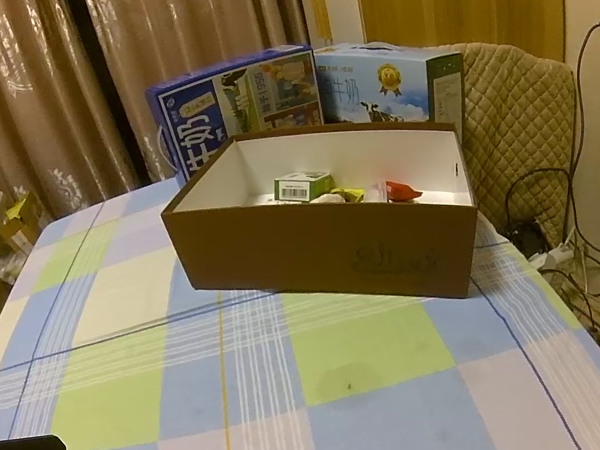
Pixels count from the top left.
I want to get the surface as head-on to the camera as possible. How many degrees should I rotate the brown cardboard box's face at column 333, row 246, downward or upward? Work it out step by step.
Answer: Normal (right, down, forward): (-0.22, 0.56, -0.80)
Result: Turn it 37° up
